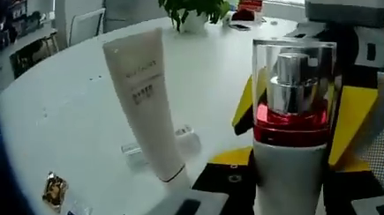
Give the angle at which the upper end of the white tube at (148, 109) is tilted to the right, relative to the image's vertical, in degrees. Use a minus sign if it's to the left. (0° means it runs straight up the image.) -12
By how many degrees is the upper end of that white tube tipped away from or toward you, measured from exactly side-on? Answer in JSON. {"direction": "toward", "degrees": 32}
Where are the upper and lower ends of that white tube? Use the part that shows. (140, 29) and (173, 185)
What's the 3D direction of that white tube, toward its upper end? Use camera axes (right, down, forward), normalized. x=-0.08, y=-0.88, z=-0.47
